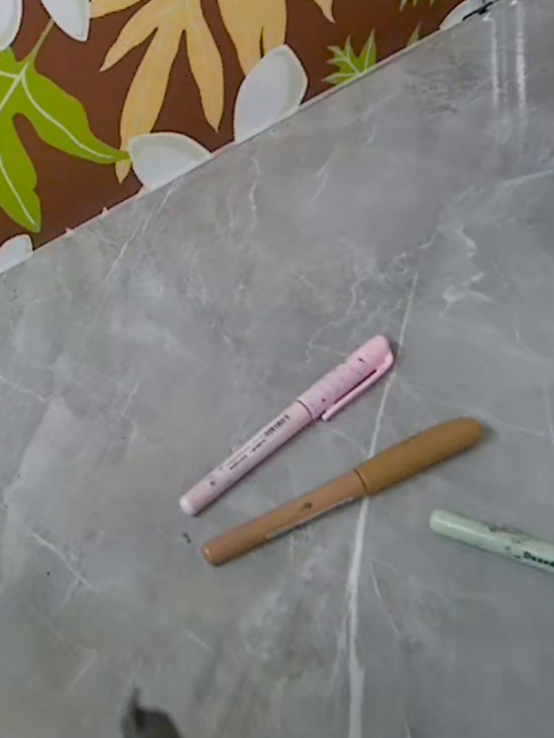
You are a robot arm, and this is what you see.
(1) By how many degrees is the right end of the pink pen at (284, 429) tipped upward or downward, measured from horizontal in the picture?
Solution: 37 deg up
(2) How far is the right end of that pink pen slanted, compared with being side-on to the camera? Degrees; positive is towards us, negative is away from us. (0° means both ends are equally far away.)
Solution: -18
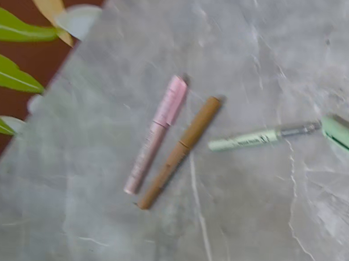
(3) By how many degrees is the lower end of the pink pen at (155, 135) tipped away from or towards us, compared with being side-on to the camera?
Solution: 2 deg towards
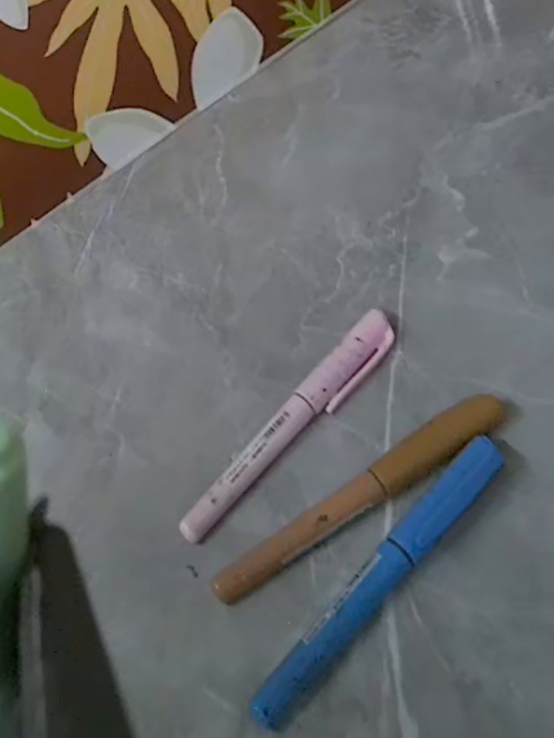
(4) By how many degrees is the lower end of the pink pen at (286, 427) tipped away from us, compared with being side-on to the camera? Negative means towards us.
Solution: -16
